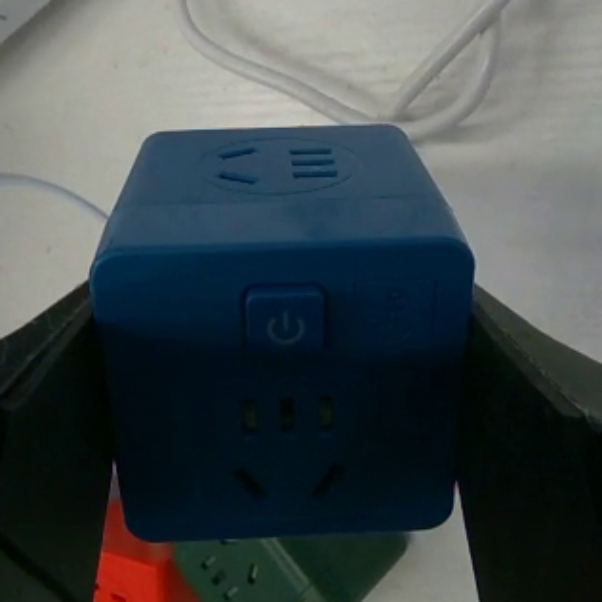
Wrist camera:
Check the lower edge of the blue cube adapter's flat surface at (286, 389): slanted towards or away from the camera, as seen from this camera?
Away
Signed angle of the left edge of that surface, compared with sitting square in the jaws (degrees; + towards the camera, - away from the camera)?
2
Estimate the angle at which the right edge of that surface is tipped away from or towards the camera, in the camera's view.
Away by 1 deg
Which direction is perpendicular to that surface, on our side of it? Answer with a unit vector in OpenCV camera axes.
x=0.04, y=0.45, z=-0.89
